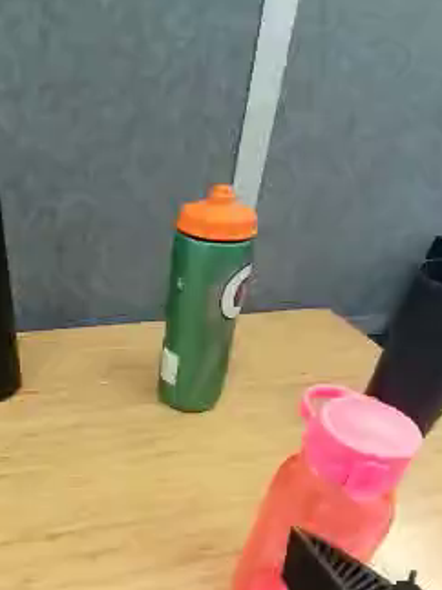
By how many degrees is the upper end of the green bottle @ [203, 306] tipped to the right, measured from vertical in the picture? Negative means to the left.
9
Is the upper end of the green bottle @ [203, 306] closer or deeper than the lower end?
Closer.
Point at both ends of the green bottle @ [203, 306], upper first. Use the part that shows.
[223, 185] and [186, 411]
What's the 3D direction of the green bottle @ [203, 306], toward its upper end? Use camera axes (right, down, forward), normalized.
(0.15, -0.93, -0.34)
